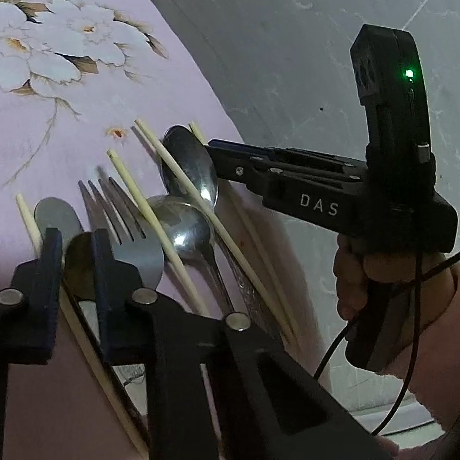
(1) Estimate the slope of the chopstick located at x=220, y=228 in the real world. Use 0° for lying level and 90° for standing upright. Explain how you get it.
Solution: Ends: lower x=293, y=341; upper x=135, y=120
Axis, upper to lower (right, down, forward): (0.57, 0.77, 0.29)
Up: (0.70, -0.34, -0.62)
Result: 2 deg
